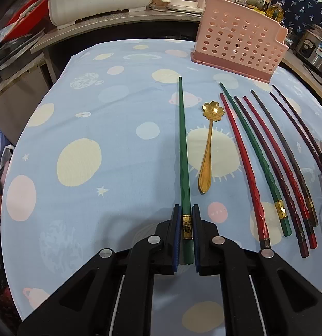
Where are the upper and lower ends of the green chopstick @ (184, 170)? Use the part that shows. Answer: (180, 76) and (189, 264)
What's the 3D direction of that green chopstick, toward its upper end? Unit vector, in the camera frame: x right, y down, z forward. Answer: [0.03, -0.87, 0.49]
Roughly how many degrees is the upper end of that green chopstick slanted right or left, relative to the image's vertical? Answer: 3° left
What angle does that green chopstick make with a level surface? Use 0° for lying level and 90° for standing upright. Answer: 2°
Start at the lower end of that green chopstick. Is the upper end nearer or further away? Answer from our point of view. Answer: further away
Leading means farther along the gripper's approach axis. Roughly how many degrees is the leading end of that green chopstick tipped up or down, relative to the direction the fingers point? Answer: 45° up
